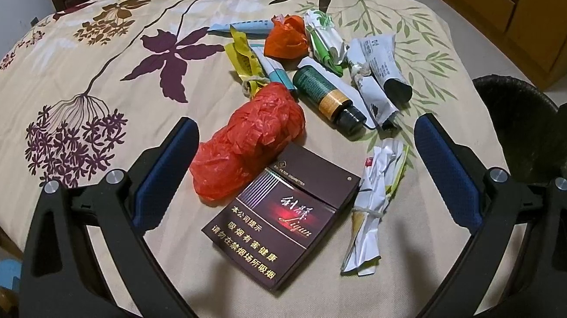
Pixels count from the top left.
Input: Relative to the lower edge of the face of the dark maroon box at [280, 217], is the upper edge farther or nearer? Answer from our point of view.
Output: Farther.
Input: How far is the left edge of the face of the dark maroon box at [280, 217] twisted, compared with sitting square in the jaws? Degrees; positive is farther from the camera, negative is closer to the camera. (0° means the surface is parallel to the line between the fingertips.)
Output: 3
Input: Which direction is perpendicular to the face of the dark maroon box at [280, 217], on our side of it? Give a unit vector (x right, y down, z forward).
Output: (-0.10, -0.48, -0.87)
